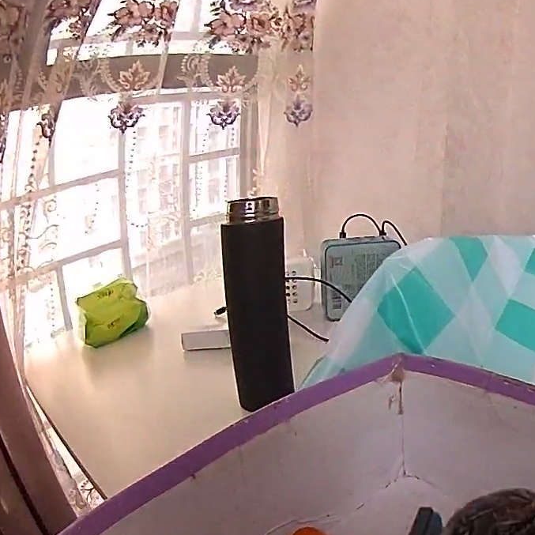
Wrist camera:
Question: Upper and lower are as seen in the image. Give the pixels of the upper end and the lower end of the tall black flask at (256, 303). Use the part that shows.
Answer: (253, 197) and (267, 409)

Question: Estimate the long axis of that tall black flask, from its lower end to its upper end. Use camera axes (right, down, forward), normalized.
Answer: x=-0.06, y=-0.98, z=-0.19

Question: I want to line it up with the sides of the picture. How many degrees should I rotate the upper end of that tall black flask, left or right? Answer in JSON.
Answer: {"turn": "right", "degrees": 4}

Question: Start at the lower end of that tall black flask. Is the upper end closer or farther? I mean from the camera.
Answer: closer

